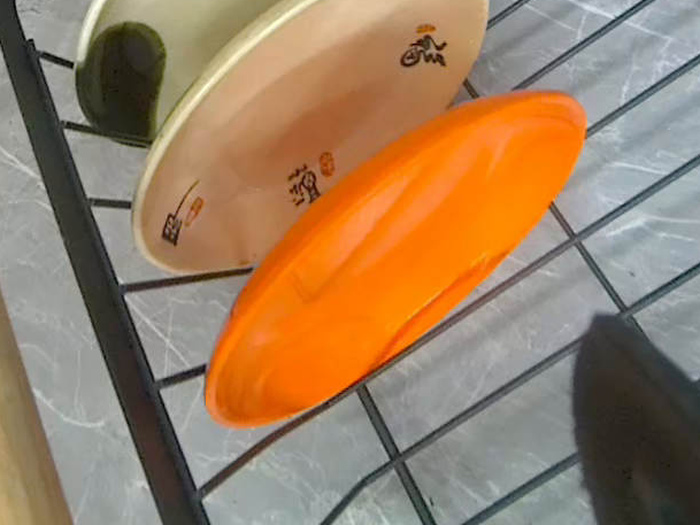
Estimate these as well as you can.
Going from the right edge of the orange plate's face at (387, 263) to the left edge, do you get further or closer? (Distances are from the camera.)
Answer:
Closer.
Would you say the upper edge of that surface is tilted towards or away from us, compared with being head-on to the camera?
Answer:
Towards us.
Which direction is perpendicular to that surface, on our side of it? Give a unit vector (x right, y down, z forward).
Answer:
x=0.54, y=0.73, z=-0.42
